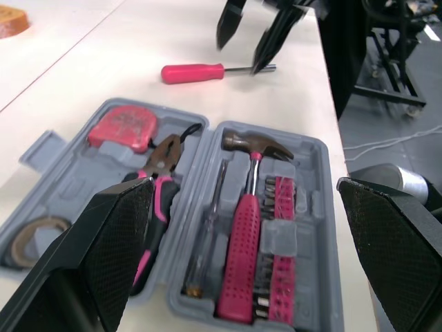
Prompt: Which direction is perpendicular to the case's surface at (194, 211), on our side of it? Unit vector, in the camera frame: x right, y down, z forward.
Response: (0.08, -0.65, -0.75)

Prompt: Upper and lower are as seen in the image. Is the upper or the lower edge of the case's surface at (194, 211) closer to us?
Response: the lower edge

